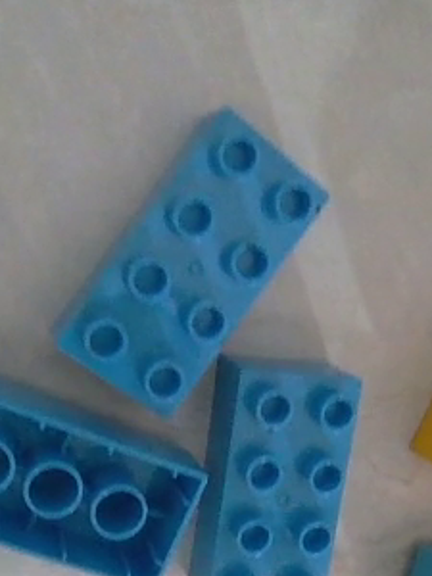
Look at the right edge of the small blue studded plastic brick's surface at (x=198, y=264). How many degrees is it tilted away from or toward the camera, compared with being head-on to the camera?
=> Away by 15 degrees.
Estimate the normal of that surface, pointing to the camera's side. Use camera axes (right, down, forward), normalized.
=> [0.27, 0.11, -0.96]
